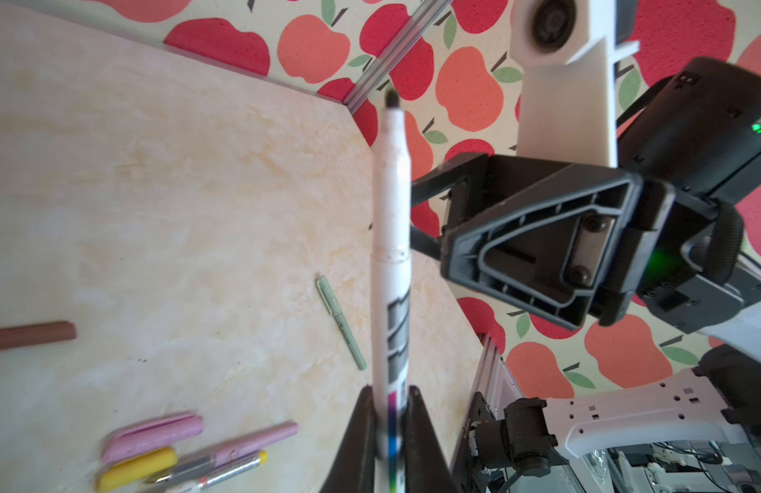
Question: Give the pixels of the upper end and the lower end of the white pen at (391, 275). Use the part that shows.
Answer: (391, 90) and (389, 492)

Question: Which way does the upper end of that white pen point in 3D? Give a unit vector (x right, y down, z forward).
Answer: (-0.01, -0.95, -0.32)

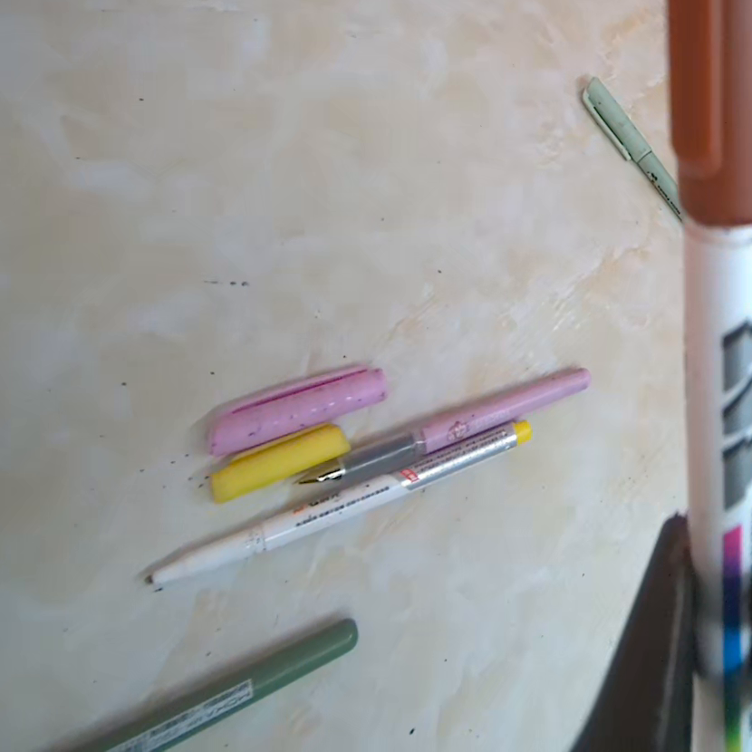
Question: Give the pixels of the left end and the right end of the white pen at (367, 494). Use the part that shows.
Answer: (147, 583) and (530, 427)

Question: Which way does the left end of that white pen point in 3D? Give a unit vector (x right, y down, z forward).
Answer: (-0.96, 0.24, -0.15)

